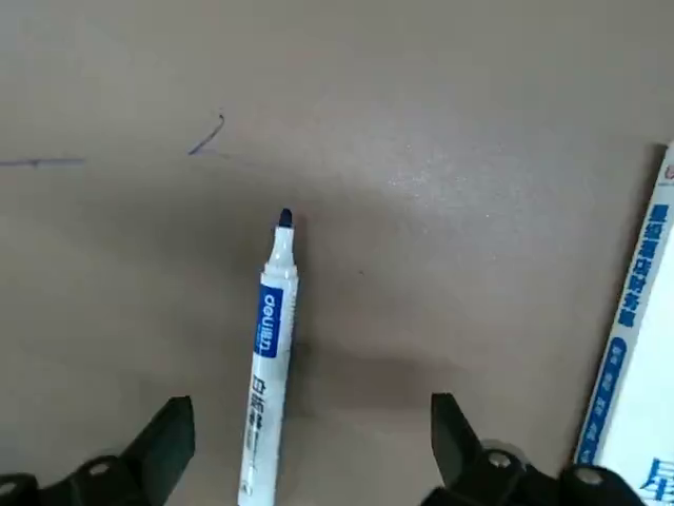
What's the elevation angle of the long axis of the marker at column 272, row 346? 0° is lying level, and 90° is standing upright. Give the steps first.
Ends: upper column 288, row 209; lower column 253, row 505
Axis, lower to upper (right, down, forward): (0.13, -0.99, -0.11)
Up: (-0.04, 0.12, -0.99)
Result: 1°
